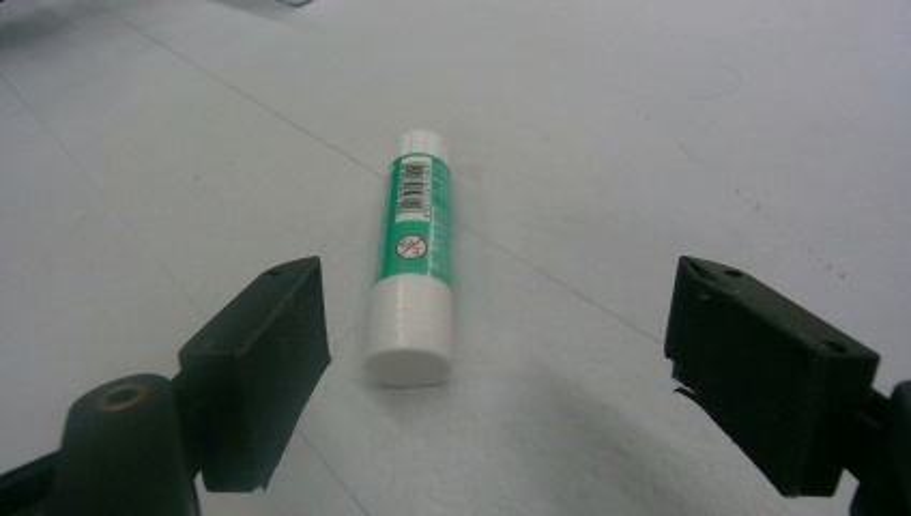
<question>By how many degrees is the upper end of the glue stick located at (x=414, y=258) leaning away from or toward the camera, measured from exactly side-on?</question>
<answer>Away from the camera by 39°</answer>
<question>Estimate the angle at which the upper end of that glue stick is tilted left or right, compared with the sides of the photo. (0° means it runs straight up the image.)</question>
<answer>Right by 3°</answer>
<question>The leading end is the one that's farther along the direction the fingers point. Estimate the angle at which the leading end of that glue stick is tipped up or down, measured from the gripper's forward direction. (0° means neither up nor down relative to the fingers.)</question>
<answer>Up by 36°</answer>
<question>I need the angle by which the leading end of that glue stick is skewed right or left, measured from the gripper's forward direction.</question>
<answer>Left by 1°</answer>
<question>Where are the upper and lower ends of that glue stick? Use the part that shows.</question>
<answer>(x=420, y=131) and (x=408, y=386)</answer>
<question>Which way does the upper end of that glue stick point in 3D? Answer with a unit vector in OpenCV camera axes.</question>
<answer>x=-0.01, y=-0.81, z=0.59</answer>
